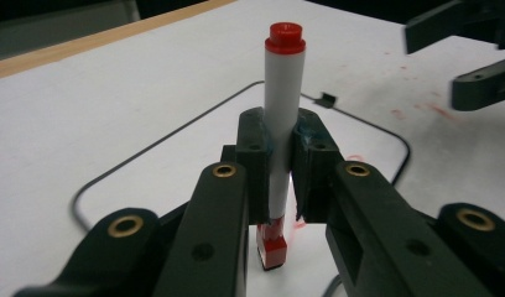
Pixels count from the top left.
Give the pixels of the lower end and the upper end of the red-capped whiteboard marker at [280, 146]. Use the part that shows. [270, 269] and [289, 22]
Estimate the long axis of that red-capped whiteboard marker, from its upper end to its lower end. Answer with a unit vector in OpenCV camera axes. x=-0.02, y=0.88, z=0.48
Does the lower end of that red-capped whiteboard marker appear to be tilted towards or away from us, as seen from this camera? away
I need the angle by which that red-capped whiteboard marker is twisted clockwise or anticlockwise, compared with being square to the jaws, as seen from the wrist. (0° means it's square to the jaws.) clockwise by 2 degrees
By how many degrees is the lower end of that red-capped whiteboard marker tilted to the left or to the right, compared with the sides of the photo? left by 4 degrees
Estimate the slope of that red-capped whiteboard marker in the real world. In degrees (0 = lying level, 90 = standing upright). 75 degrees
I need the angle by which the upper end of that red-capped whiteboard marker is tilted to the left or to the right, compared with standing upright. left by 1 degree
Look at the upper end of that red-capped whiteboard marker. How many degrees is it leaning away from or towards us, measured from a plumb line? away by 15 degrees
